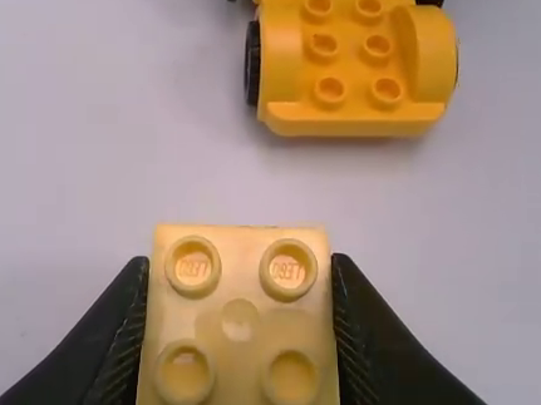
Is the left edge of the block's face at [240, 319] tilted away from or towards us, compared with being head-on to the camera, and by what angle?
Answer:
Towards us by 1 degree
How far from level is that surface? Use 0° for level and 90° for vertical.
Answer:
6 degrees
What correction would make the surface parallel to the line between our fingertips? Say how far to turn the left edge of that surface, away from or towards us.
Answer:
0 degrees
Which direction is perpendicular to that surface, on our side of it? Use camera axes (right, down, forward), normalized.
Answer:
(0.07, -0.26, -0.96)
